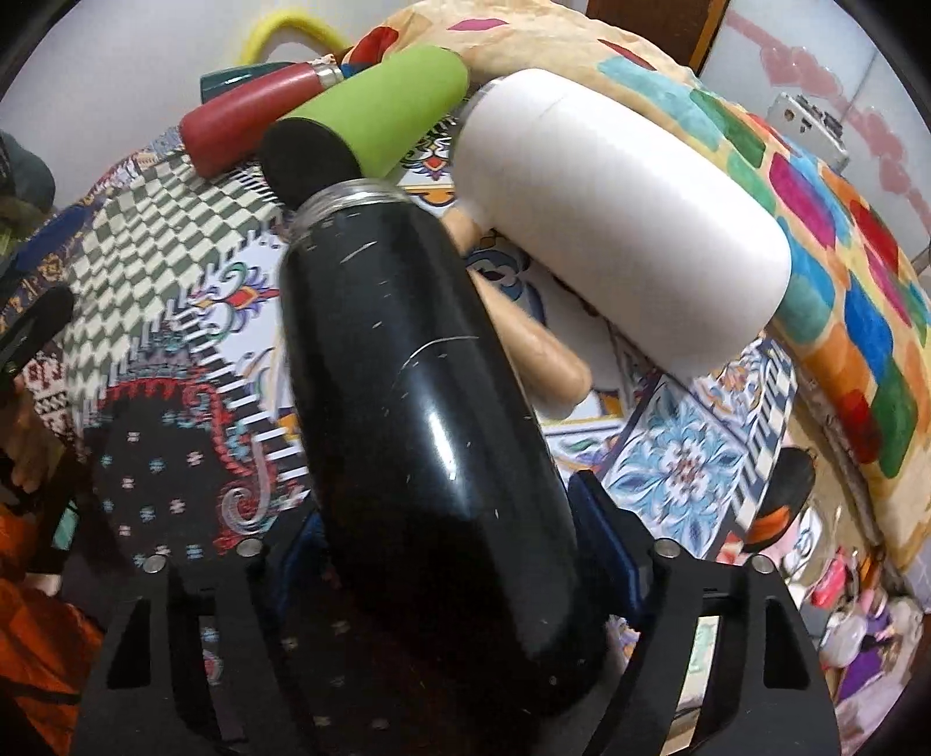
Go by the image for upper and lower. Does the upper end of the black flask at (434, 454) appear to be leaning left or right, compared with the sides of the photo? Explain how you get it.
Ends: upper (340, 181); lower (546, 716)
Result: Left.

